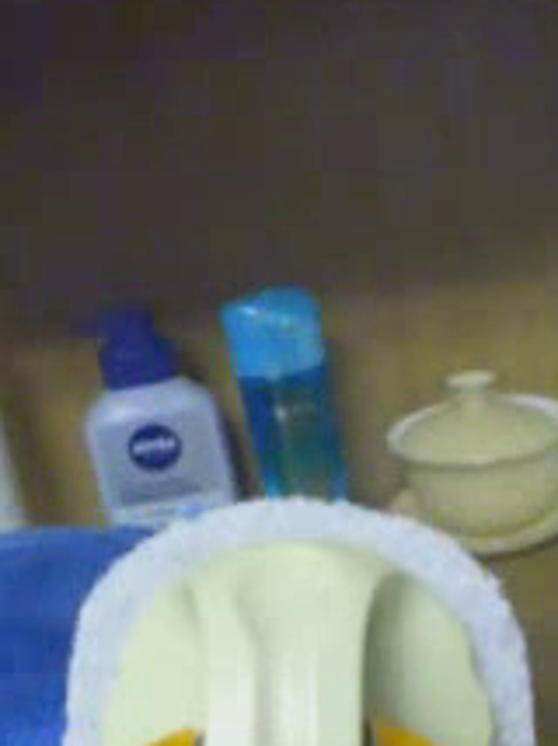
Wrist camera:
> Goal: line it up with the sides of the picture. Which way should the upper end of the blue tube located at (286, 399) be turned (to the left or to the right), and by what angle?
turn it to the right by 12 deg
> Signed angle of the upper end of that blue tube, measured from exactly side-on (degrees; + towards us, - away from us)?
24
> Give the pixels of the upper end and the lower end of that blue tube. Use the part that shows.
(264, 291) and (308, 506)
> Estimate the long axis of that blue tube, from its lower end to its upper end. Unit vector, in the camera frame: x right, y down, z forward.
(-0.16, -0.91, -0.38)
